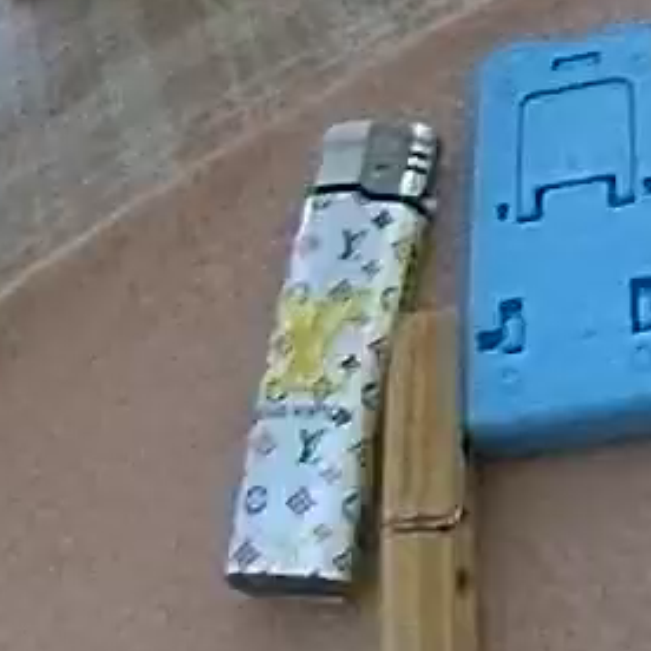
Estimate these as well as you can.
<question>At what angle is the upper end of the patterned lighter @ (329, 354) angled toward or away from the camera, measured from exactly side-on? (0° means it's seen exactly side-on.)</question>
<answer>Away by 25 degrees.</answer>
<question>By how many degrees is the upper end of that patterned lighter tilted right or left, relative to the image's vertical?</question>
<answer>Right by 12 degrees.</answer>
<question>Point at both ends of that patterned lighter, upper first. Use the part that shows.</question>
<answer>(387, 113) and (286, 598)</answer>
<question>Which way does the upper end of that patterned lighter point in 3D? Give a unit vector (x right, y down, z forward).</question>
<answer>x=0.20, y=-0.88, z=0.43</answer>
